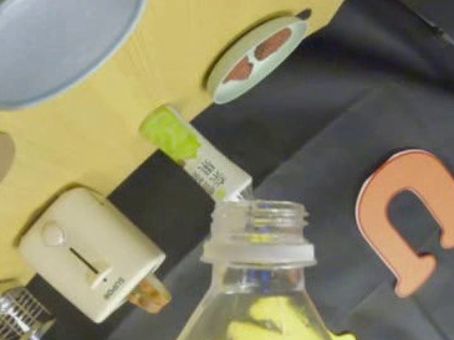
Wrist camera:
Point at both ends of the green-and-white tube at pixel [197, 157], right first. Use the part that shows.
[245, 200] and [148, 116]
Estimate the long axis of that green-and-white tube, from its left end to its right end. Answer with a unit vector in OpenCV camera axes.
x=0.69, y=0.72, z=-0.01
